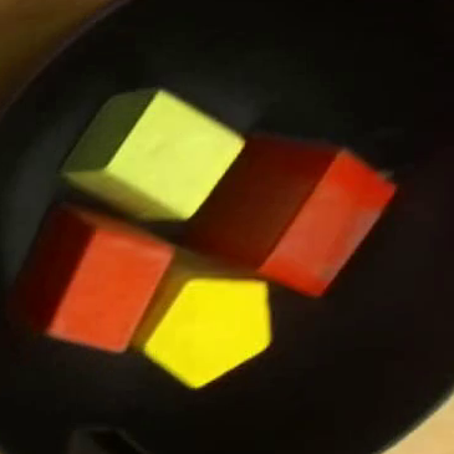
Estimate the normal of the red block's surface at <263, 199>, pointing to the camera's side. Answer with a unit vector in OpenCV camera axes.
x=-0.68, y=-0.35, z=-0.64
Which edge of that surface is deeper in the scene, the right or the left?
Left.
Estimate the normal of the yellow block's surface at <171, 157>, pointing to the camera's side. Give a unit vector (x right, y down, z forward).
x=0.43, y=0.19, z=-0.88
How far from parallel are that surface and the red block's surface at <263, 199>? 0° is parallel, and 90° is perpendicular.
78 degrees.
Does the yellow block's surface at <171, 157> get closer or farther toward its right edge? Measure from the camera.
Farther.
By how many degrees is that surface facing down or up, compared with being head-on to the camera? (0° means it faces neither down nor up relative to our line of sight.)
Down by 7 degrees.
